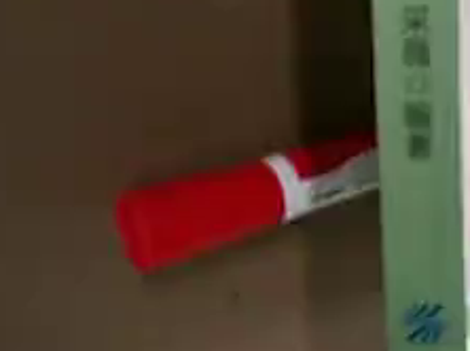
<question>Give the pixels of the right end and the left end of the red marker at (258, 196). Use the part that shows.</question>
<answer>(381, 158) and (122, 239)</answer>
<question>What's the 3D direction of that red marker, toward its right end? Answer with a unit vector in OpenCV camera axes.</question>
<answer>[0.87, -0.25, 0.42]</answer>
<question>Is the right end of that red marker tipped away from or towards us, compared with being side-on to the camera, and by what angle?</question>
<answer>26° away</answer>
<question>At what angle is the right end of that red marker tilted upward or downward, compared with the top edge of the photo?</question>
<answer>17° up</answer>
